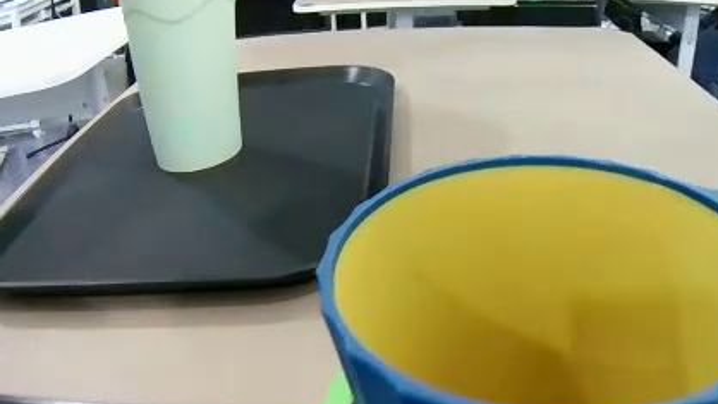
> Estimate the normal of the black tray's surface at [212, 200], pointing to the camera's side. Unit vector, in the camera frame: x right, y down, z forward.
x=-0.09, y=-0.88, z=-0.47
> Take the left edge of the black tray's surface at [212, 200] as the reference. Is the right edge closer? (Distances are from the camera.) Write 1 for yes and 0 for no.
1
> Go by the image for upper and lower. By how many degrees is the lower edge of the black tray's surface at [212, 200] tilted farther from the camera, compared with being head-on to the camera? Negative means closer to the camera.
-64
